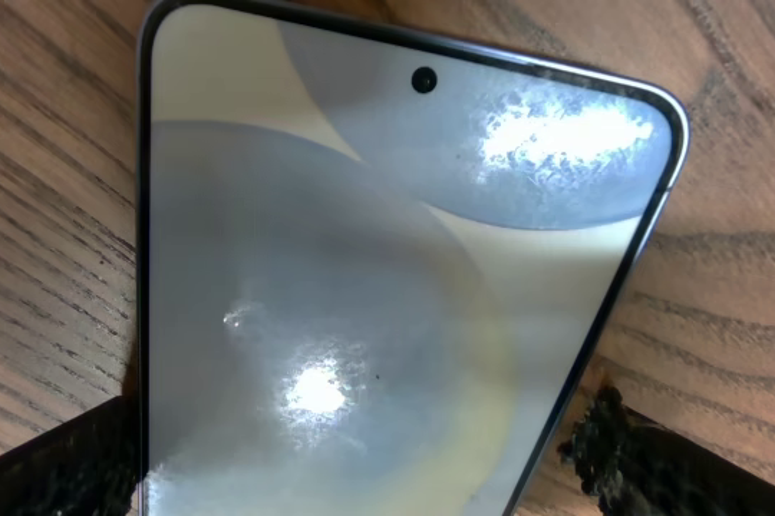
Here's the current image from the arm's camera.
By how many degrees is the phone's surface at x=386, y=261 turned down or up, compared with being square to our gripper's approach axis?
3° up

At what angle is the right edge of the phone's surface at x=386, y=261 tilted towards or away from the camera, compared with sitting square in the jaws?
0°

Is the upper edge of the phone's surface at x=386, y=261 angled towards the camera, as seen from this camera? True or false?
true

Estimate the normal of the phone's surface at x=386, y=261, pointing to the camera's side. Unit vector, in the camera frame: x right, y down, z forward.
[0.03, 0.39, -0.92]

